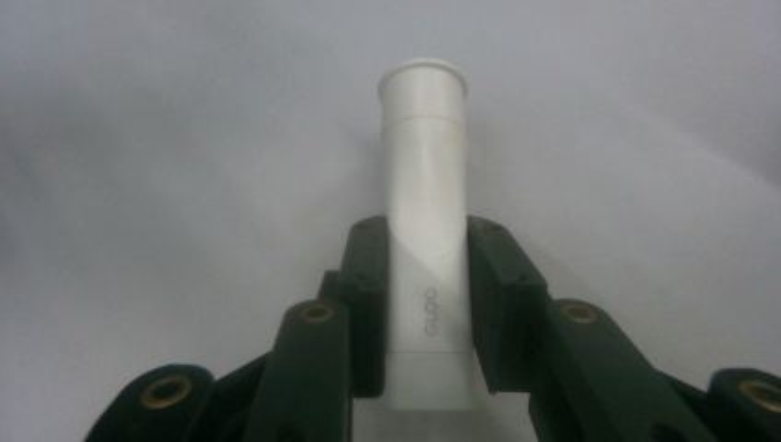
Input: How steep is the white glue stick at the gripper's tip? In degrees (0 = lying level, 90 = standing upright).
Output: 15°.
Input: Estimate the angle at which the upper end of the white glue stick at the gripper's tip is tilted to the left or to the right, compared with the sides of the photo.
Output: Left by 3°.
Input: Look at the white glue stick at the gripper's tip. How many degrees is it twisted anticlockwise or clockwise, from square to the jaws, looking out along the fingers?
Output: Anticlockwise by 3°.
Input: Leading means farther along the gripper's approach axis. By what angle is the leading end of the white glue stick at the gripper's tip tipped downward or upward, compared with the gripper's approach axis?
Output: Up by 62°.
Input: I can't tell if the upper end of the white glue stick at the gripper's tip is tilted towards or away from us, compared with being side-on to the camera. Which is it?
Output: Away.
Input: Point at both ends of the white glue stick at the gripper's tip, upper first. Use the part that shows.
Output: [417, 59] and [436, 409]
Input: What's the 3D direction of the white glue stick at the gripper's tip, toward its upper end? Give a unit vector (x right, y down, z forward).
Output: [-0.04, -0.99, 0.17]
